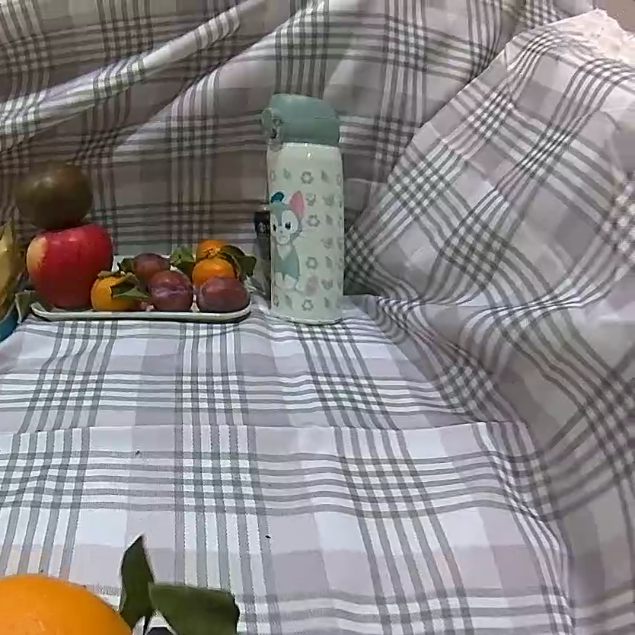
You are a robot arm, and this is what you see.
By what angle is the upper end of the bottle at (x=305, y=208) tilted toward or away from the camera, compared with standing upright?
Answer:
Away by 12°
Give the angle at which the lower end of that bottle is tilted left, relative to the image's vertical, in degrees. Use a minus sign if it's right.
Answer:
-1
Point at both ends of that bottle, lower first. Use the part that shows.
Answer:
(x=303, y=323) and (x=299, y=94)
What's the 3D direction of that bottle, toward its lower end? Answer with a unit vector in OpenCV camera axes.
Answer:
x=-0.09, y=0.97, z=0.22
